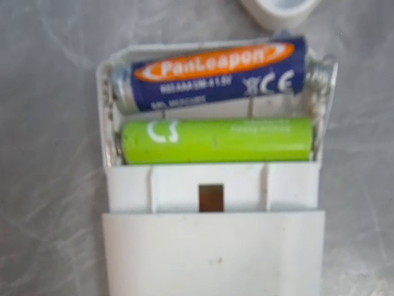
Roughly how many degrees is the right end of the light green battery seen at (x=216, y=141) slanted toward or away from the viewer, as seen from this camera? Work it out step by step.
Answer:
Ends: right (x=312, y=138); left (x=121, y=144)
Axis, left to right (right, down, forward): x=0.99, y=-0.04, z=-0.10
Result: 3° toward the viewer
